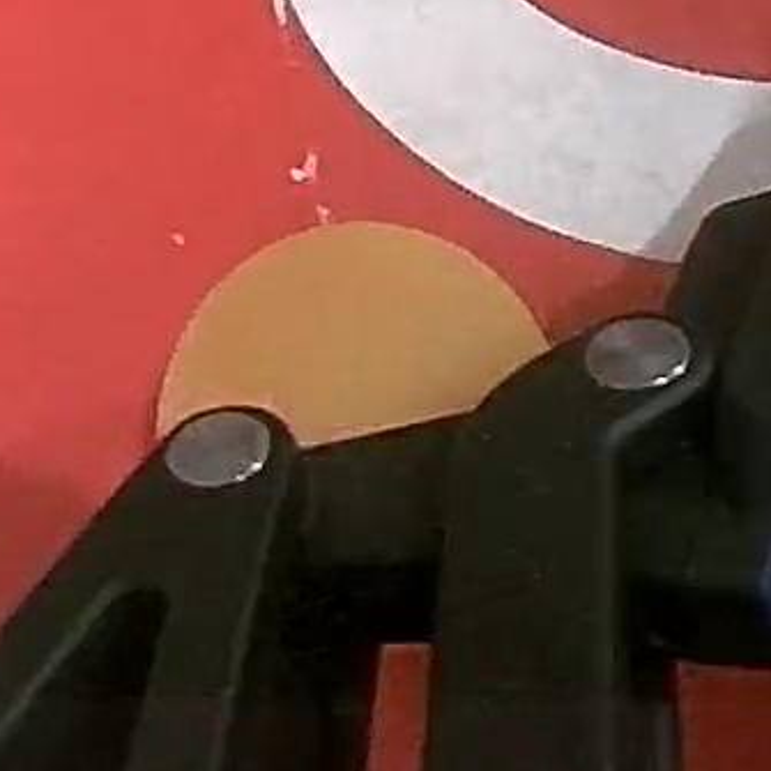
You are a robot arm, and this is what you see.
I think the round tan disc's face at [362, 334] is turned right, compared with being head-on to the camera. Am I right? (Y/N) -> N
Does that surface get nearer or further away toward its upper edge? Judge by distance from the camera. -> further away
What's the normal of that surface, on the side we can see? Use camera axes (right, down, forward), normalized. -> x=-0.30, y=-0.22, z=-0.93
